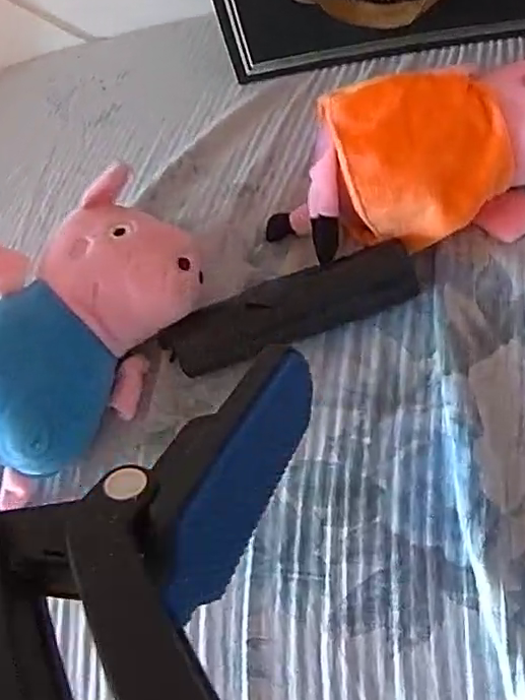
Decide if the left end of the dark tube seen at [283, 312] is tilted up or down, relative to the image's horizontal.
down
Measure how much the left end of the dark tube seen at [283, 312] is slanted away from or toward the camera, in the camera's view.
6 degrees away from the camera
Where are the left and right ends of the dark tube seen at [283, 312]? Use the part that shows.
[142, 364] and [426, 258]
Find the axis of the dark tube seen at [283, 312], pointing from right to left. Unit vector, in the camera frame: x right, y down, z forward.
(-0.92, 0.35, 0.16)
